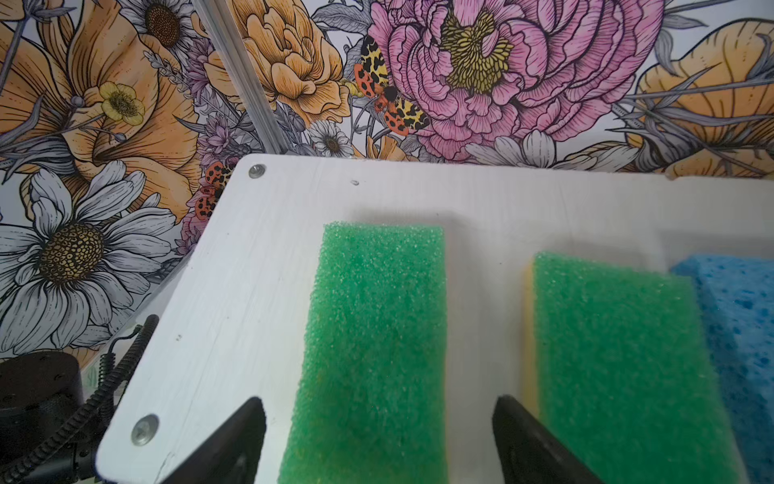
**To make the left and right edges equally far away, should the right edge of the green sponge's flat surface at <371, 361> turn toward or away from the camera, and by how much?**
turn it away from the camera by 3°

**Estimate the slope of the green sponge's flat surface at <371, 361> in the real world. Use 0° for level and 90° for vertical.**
3°

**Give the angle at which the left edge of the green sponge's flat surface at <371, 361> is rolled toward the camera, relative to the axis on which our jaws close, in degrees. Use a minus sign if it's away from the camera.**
-2

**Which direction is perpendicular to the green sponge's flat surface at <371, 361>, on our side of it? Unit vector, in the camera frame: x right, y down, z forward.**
(-0.01, -0.50, -0.87)

